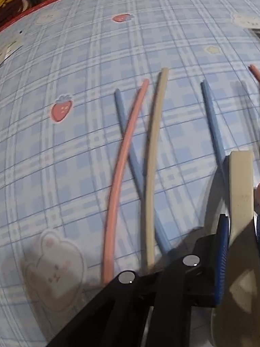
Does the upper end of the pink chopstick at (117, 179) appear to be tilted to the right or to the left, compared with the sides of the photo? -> right
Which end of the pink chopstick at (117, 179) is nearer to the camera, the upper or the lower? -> lower
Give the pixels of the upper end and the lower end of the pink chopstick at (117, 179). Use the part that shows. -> (147, 79) and (108, 284)
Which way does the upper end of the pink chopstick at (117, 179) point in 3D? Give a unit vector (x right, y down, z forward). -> [0.19, -0.94, 0.29]
